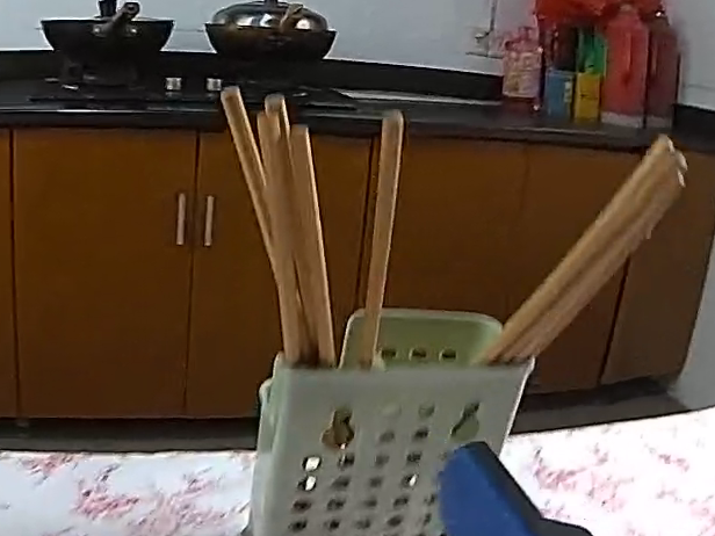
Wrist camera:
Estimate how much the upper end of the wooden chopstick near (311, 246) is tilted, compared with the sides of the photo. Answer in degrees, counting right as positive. -7
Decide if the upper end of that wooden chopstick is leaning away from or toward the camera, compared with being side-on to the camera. toward the camera
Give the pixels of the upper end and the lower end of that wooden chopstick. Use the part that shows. (296, 127) and (323, 366)
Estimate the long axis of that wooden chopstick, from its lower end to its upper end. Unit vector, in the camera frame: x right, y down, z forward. (-0.05, -0.75, -0.66)
